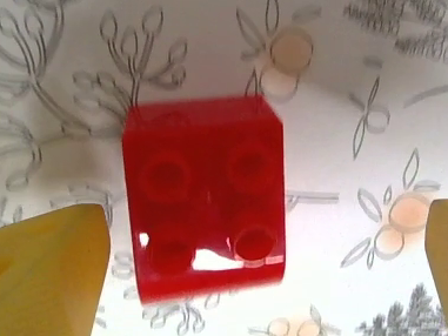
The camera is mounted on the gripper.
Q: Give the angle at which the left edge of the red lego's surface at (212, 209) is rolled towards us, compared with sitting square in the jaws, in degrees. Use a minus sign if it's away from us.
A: 10
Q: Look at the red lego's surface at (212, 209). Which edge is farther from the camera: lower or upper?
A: Lower.
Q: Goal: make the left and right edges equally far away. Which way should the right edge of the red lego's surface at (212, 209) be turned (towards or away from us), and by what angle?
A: Turn it 5° towards us.
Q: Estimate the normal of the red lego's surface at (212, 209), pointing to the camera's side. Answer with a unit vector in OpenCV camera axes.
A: [0.09, 0.39, -0.92]
